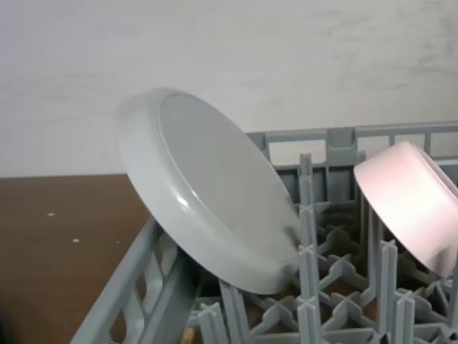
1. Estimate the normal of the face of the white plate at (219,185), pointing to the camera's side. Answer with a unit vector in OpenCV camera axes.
x=0.74, y=-0.54, z=-0.40
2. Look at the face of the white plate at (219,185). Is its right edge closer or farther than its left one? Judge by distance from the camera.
Farther.
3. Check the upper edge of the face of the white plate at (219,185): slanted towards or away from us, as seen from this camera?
Away.
